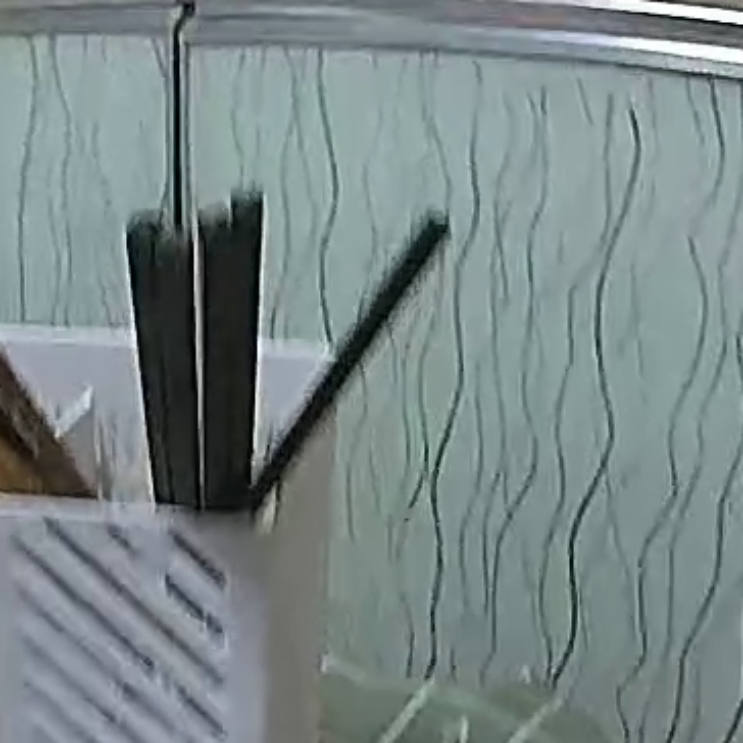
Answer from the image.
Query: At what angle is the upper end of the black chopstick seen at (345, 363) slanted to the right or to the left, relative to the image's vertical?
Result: To the right by 34°
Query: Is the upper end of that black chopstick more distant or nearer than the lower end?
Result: Nearer
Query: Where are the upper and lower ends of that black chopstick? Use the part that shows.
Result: (443, 218) and (248, 509)
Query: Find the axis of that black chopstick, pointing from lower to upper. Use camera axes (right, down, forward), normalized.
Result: x=0.48, y=-0.70, z=-0.53
